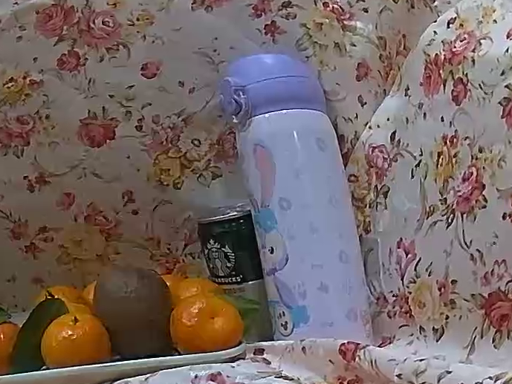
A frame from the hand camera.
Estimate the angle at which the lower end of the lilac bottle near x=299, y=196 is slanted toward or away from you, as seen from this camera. 8 degrees toward me
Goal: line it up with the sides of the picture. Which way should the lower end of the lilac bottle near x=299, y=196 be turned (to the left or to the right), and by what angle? turn it 12 degrees to the left
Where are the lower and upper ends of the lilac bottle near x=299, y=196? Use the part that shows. x=322, y=344 and x=263, y=53
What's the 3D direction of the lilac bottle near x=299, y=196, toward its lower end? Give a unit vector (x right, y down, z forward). (0.17, 0.98, -0.15)
